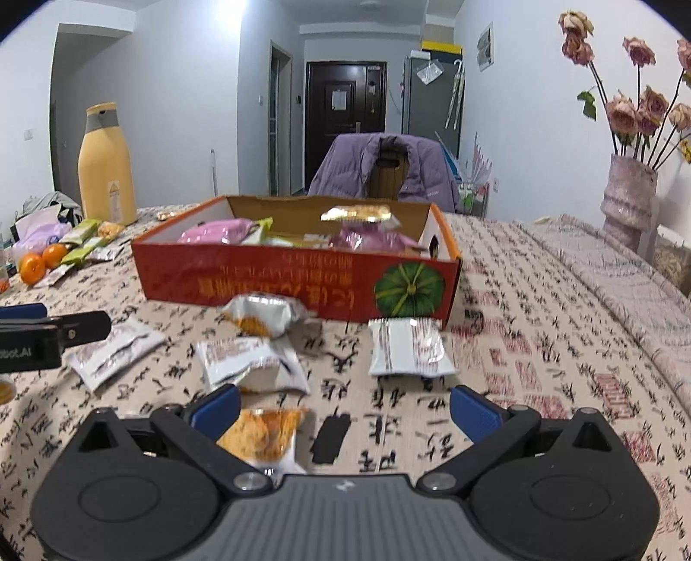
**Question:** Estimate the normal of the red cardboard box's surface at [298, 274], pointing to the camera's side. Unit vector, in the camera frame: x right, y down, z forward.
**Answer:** [-0.15, 0.47, -0.87]

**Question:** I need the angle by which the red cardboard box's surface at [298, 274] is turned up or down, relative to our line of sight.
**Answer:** 28 deg down

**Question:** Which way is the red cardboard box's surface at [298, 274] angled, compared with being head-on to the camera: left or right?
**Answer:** left

